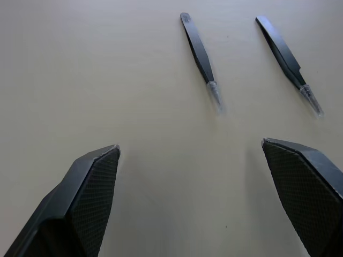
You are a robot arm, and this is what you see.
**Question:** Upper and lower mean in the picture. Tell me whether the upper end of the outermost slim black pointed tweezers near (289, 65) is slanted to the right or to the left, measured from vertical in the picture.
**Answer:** Left.

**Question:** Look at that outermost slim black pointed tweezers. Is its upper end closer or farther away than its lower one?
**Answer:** Farther away.

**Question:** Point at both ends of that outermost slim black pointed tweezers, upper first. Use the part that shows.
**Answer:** (259, 15) and (320, 116)

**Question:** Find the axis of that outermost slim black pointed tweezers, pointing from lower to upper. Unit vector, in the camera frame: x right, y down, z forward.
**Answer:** [-0.16, -0.86, 0.48]

